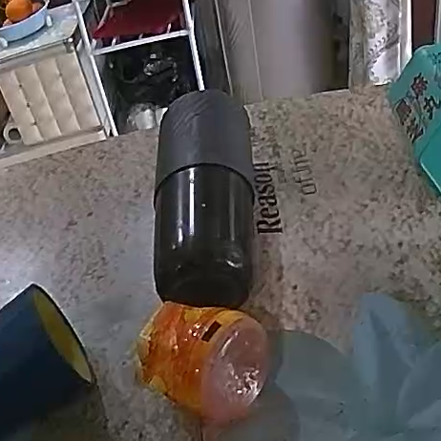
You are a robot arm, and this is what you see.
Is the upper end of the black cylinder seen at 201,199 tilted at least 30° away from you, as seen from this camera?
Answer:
yes
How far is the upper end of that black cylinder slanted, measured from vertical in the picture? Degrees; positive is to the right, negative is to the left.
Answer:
-1
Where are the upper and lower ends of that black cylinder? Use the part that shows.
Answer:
201,91 and 204,308
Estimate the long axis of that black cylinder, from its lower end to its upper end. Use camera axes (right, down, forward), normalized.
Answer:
[-0.04, -0.79, 0.62]
